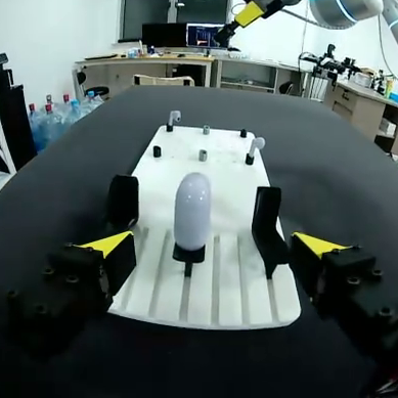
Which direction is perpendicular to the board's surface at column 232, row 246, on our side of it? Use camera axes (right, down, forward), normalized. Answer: x=0.05, y=-0.75, z=-0.66
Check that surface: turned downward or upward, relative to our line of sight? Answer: upward
